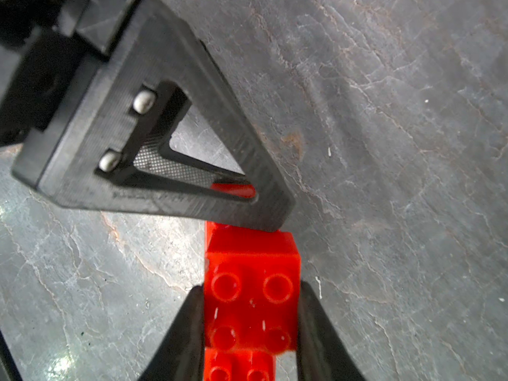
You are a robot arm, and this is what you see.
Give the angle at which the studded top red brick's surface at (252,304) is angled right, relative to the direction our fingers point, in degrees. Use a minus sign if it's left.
2
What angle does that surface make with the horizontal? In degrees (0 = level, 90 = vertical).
9 deg
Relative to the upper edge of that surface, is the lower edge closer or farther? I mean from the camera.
farther
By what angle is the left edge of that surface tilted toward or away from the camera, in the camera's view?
toward the camera by 2 deg
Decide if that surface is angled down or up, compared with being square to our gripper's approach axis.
up
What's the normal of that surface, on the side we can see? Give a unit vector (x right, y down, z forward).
x=0.04, y=0.08, z=-1.00
